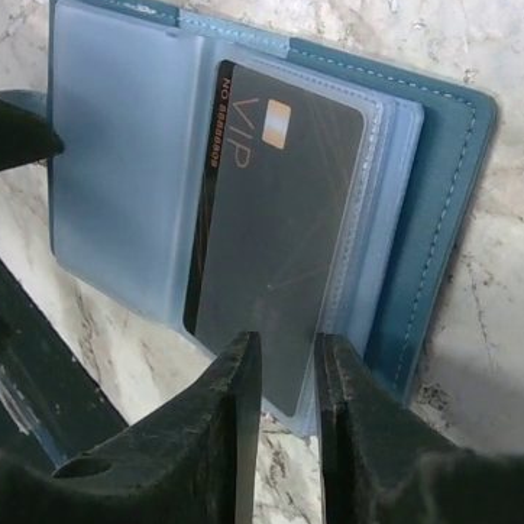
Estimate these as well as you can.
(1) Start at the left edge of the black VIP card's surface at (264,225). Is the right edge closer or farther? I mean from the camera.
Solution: Closer.
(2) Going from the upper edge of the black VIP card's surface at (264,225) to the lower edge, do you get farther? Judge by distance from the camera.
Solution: Yep.
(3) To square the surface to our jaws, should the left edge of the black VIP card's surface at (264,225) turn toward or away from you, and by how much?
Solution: Turn it 43° toward me.
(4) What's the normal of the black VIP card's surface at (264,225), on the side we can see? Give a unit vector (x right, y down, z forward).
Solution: x=-0.73, y=0.18, z=-0.66
